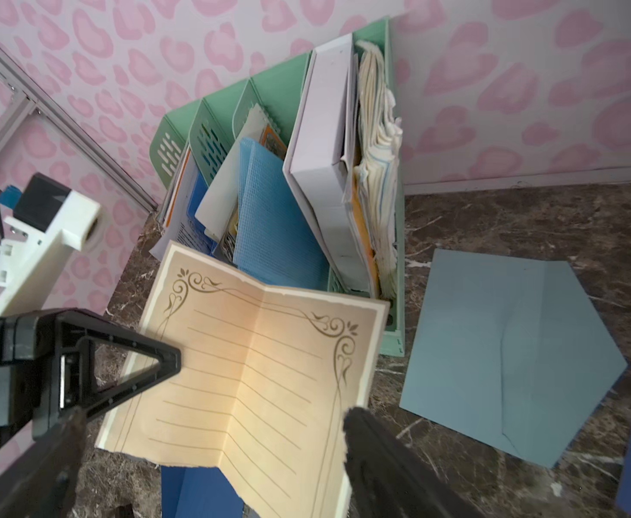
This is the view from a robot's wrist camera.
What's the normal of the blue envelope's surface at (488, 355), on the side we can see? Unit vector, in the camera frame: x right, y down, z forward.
[-0.25, -0.48, -0.84]
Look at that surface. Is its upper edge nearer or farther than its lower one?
Farther
